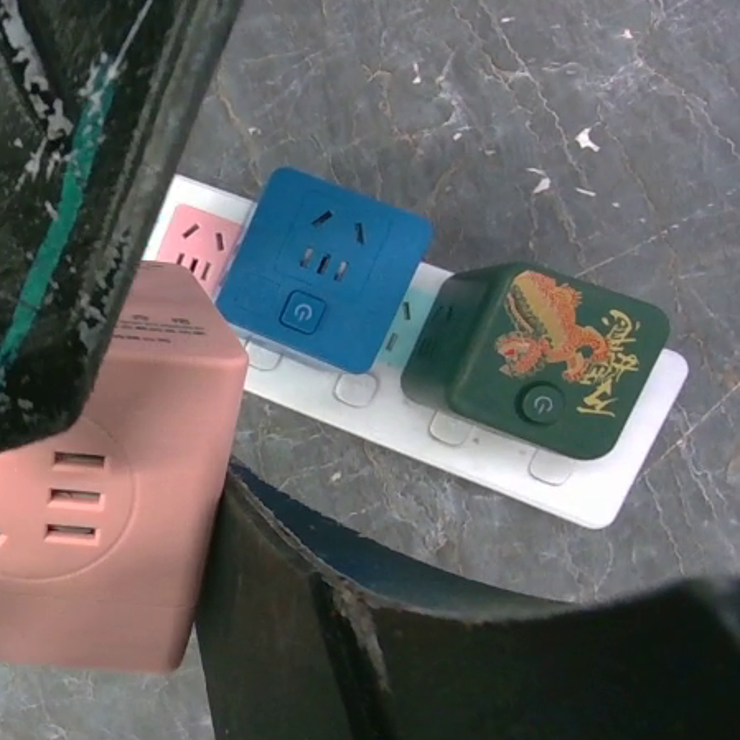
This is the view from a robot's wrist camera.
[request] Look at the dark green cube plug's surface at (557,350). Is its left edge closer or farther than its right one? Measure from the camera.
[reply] Closer
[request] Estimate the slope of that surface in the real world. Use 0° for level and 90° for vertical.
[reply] 0°
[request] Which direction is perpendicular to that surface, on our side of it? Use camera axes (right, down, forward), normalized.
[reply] (0.25, 0.05, -0.97)
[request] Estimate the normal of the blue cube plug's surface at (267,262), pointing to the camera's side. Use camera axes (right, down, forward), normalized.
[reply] (0.25, 0.03, -0.97)
